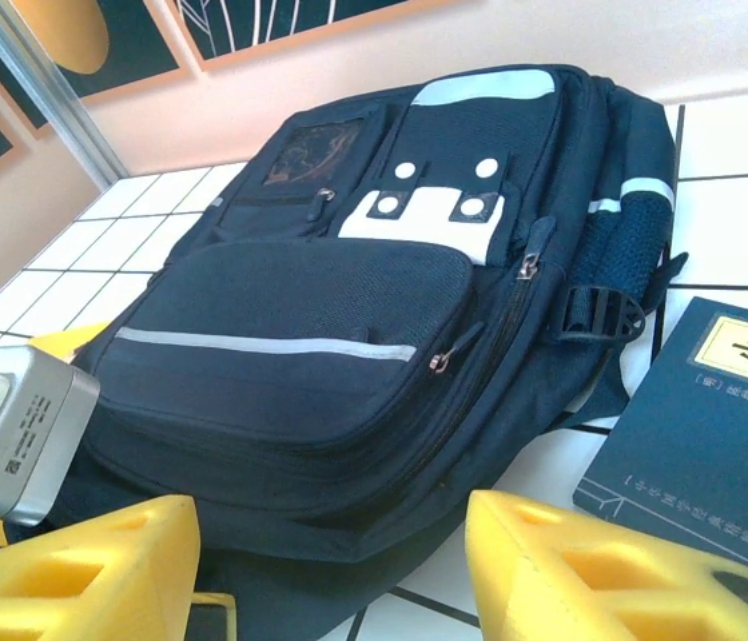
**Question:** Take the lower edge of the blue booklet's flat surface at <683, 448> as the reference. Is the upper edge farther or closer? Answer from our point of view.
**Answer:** Farther.

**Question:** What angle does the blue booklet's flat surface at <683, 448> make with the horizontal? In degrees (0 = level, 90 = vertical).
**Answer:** 4°.

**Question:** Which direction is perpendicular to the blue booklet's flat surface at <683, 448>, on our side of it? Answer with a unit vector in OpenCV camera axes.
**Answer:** (-0.32, -0.66, -0.68)

